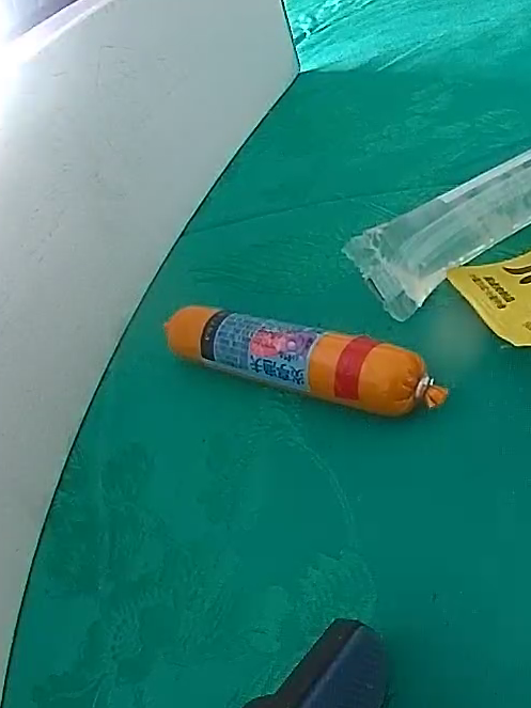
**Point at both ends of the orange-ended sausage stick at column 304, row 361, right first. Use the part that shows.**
column 446, row 396 and column 165, row 326

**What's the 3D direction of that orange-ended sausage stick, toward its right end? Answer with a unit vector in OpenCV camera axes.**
[0.71, 0.18, -0.68]

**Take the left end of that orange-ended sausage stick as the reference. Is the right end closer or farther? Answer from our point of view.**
closer

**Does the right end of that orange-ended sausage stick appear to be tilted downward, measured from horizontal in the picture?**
yep

